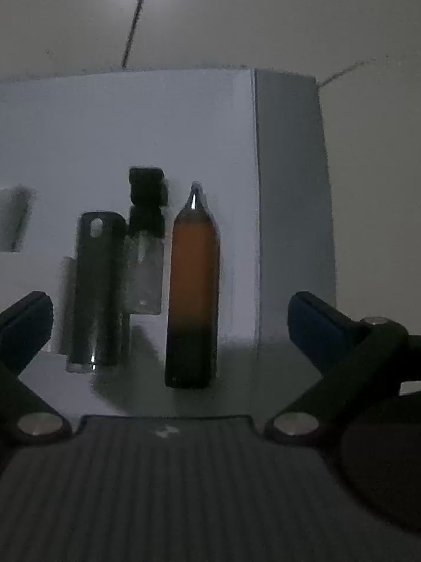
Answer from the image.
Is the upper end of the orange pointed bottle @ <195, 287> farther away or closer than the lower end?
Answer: Farther away.
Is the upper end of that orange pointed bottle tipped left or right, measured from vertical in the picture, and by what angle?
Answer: Right by 1°.
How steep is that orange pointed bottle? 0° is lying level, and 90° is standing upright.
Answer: 2°.
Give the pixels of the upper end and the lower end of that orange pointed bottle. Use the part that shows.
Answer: <197, 184> and <192, 389>
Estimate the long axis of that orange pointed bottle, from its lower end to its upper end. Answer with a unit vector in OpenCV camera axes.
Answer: (0.01, -0.98, 0.19)
